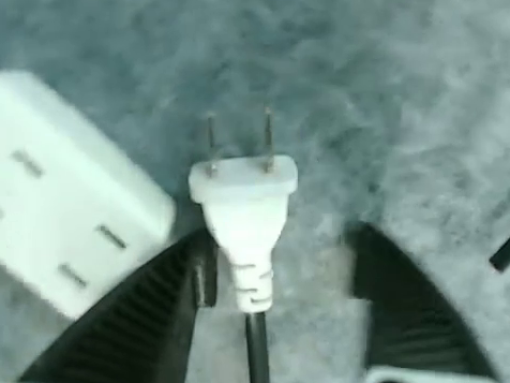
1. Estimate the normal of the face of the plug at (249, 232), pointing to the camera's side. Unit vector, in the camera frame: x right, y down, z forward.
[0.06, 0.47, -0.88]
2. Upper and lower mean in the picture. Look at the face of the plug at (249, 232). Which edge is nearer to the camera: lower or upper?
the upper edge
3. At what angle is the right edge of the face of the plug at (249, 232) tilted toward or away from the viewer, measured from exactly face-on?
3 degrees away from the viewer
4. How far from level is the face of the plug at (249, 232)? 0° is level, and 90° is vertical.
7 degrees
